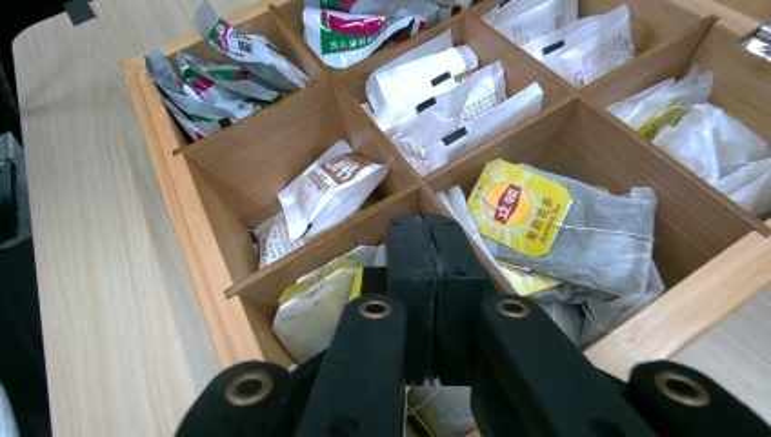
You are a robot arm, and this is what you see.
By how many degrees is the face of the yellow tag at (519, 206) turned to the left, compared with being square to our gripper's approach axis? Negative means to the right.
9
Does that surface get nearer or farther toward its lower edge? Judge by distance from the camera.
Nearer.
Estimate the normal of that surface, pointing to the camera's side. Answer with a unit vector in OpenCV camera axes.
[-0.13, -0.22, -0.97]
